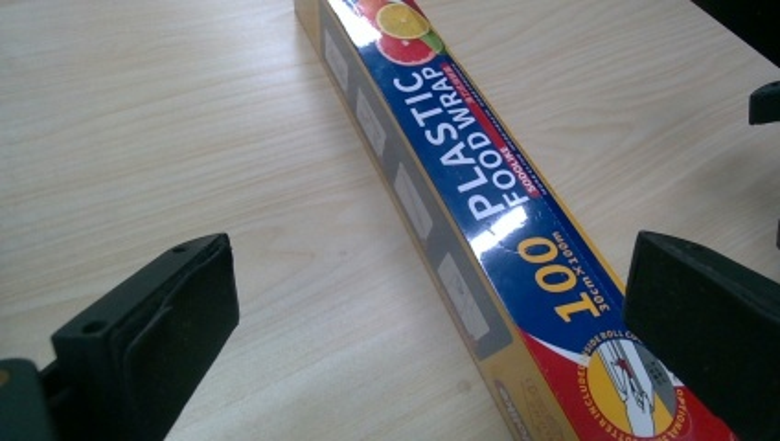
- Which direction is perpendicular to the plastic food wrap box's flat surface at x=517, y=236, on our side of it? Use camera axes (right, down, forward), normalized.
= x=0.06, y=-0.45, z=-0.89
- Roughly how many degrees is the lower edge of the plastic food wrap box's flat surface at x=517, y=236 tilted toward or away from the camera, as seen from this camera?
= Toward by 26 degrees
